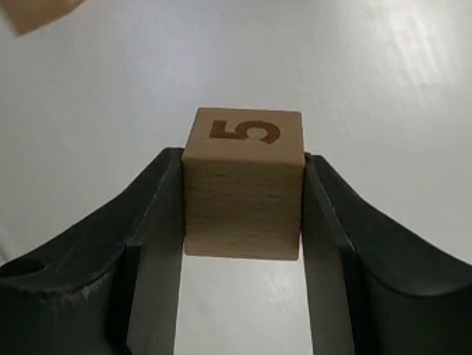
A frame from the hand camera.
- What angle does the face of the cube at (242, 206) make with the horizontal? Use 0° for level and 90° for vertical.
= 4°
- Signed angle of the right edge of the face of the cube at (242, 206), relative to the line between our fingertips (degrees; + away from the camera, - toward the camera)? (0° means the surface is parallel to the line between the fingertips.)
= -7
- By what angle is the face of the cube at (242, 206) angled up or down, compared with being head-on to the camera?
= 35° down
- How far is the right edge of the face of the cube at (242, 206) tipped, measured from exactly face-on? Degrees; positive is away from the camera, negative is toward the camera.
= -8
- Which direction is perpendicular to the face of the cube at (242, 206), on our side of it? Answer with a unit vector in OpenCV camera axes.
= [-0.13, 0.53, -0.84]
